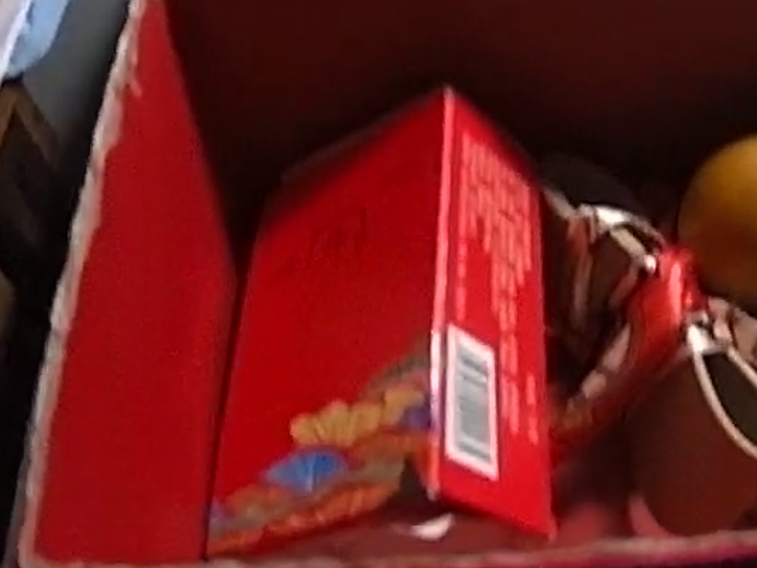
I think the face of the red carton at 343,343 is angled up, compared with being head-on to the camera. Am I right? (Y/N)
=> Y
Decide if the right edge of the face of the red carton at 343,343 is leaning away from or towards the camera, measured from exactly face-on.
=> towards
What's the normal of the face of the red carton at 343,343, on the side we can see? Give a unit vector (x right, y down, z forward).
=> x=-0.65, y=-0.47, z=-0.59
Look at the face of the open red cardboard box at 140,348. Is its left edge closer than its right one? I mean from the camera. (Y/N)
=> Y
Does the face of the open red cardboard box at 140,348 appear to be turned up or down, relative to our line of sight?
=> up
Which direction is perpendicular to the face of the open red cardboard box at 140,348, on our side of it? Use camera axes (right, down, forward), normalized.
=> x=0.99, y=-0.10, z=-0.14
